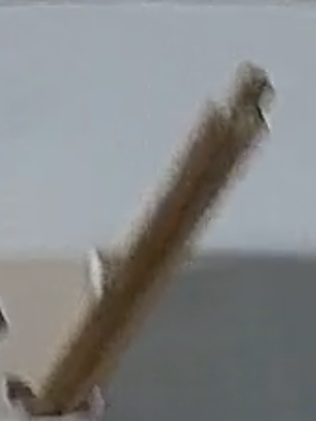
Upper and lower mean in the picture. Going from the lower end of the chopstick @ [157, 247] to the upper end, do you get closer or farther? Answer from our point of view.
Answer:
closer
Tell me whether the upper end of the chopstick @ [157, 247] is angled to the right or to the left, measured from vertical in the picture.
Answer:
right
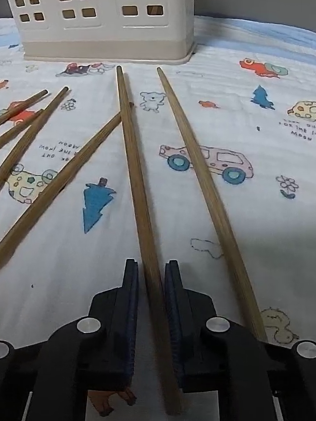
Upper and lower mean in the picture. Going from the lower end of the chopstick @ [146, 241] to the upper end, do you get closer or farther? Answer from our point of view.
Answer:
farther
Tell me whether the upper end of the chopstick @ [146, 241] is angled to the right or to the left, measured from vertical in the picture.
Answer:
left
